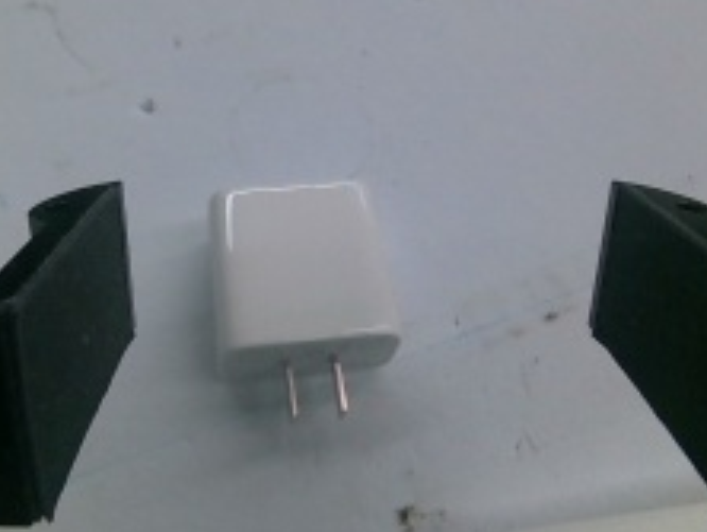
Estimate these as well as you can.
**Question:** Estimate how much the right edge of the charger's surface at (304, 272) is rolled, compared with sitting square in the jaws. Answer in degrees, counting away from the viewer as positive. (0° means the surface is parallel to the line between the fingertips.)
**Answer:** 5

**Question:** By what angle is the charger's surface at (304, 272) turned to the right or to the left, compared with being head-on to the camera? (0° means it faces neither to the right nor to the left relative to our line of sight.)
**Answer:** 6 degrees right

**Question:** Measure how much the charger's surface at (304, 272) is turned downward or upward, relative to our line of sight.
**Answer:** 31 degrees up

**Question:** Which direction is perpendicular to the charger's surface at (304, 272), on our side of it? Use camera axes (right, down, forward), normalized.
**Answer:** x=0.15, y=-0.53, z=-0.84

